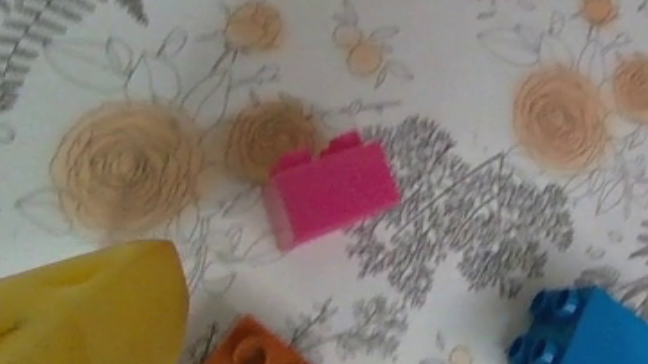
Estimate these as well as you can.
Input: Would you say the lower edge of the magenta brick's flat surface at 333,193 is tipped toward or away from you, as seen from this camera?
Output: Toward me.
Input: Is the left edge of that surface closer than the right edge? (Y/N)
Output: Y
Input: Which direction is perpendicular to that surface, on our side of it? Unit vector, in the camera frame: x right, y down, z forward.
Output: (0.19, -0.16, -0.97)
